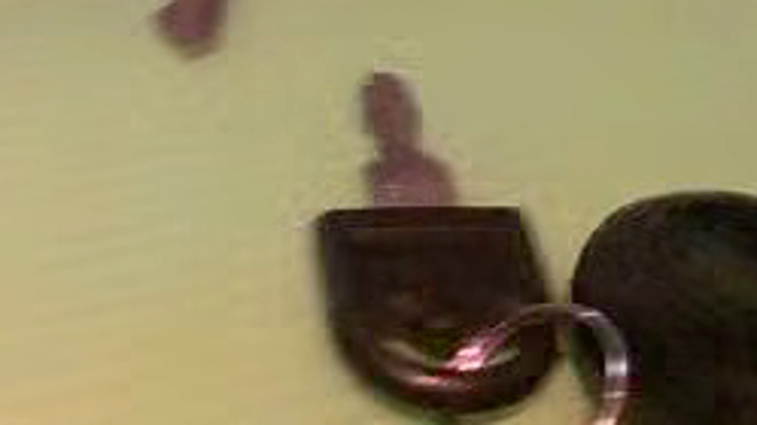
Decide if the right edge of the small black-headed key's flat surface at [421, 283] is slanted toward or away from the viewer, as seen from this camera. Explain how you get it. Normal (right, down, forward): x=0.10, y=-0.67, z=-0.73
Result: away
